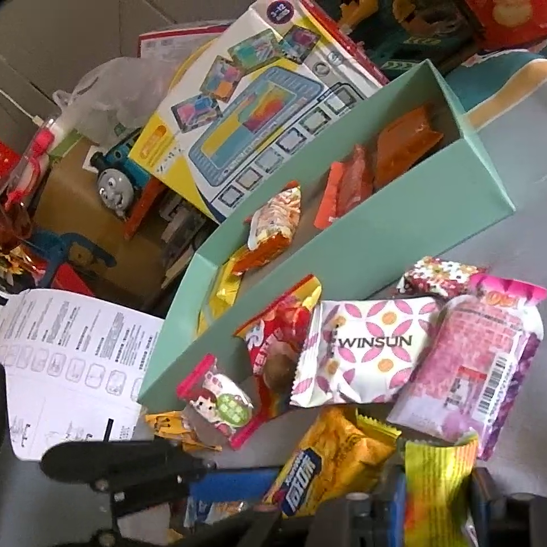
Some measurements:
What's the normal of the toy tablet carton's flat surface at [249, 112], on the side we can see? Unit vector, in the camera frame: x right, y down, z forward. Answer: x=-0.15, y=0.69, z=-0.71
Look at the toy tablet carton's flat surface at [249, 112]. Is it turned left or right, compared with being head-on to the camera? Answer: Left.
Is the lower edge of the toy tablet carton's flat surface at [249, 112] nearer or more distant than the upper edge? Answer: More distant.
